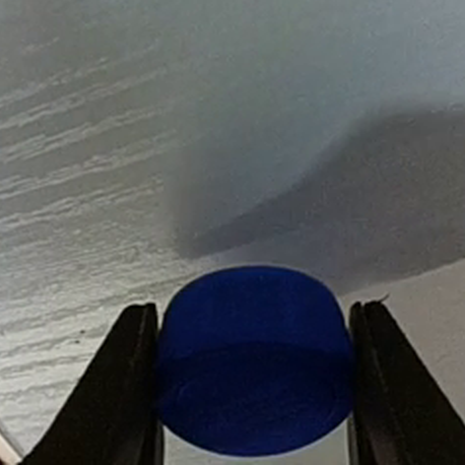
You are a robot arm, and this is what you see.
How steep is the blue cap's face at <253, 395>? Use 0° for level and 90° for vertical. 8°
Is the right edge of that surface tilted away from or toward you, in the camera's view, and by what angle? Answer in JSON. {"direction": "away", "degrees": 2}
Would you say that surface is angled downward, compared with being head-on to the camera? yes
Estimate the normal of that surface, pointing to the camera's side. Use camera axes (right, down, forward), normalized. (0.00, 0.51, -0.86)
